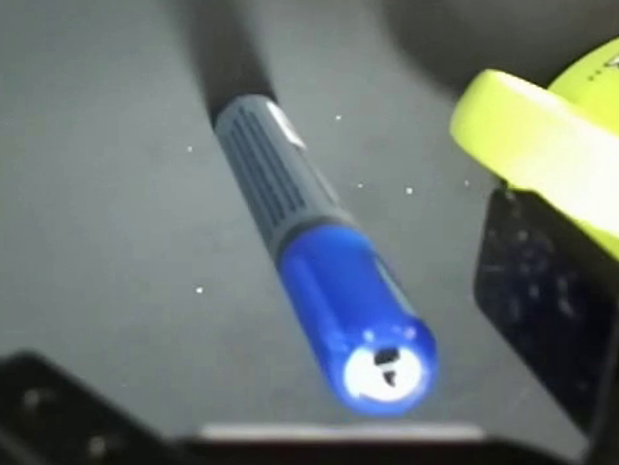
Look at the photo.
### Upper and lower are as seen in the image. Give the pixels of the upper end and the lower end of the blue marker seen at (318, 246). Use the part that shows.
(239, 96) and (405, 409)

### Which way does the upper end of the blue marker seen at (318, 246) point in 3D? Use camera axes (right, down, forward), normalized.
(-0.22, -0.44, 0.87)

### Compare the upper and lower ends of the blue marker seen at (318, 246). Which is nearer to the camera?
The lower end

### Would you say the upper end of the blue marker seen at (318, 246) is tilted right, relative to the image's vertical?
No

